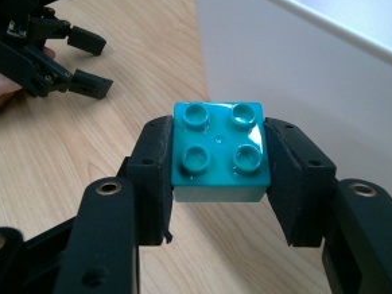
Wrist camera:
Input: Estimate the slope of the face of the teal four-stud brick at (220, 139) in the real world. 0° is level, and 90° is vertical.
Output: 9 deg
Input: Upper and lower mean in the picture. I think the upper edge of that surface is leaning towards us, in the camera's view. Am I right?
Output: no
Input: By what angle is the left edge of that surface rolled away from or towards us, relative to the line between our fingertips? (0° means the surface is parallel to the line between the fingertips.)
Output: away by 2 deg
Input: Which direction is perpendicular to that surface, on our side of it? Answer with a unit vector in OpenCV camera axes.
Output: x=-0.02, y=-0.46, z=-0.89
